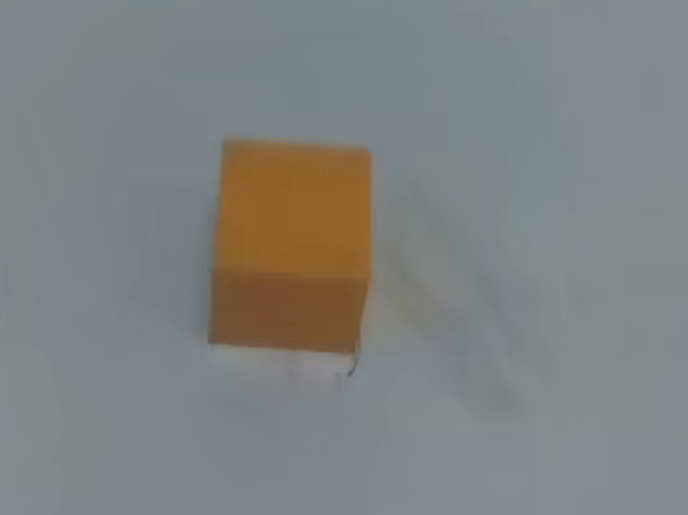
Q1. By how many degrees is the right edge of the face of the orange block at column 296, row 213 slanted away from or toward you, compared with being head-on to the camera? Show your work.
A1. Normal (right, down, forward): x=0.11, y=-0.42, z=-0.90
Result: Away from me by 5°.

